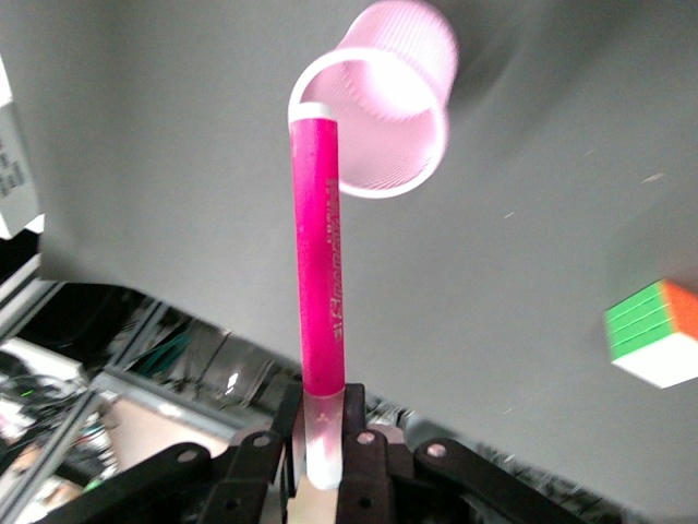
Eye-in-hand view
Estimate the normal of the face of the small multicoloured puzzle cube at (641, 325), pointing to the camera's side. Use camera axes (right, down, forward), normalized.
(-0.90, -0.42, -0.12)
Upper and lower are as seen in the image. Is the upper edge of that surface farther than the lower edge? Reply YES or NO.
YES
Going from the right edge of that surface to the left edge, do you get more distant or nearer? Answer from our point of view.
More distant
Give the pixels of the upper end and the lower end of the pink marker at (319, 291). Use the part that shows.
(311, 103) and (328, 488)
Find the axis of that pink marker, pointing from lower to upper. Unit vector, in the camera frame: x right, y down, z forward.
(-0.03, -0.99, -0.16)
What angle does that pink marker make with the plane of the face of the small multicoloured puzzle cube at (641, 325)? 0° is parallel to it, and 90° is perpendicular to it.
28 degrees
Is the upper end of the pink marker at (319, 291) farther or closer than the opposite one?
Closer
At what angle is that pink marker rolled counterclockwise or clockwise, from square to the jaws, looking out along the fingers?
Counterclockwise by 1 degree
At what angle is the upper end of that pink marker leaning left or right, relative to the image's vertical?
Left by 3 degrees
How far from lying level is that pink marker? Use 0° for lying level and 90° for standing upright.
36 degrees
